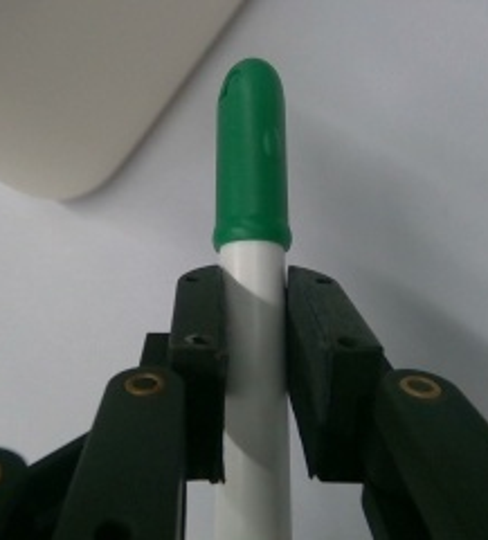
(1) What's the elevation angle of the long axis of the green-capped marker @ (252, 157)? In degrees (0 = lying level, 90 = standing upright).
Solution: 1 degree.
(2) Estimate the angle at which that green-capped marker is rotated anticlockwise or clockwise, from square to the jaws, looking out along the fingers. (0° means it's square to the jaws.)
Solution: Clockwise by 2 degrees.
